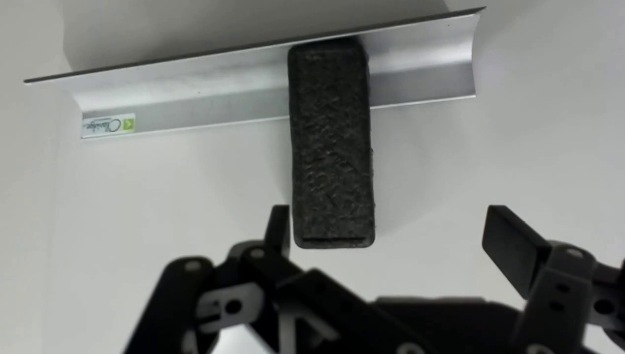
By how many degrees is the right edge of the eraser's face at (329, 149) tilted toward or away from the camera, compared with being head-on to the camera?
Toward by 4 degrees.
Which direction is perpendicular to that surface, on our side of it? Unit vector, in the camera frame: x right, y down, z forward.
[-0.12, -0.01, -0.99]
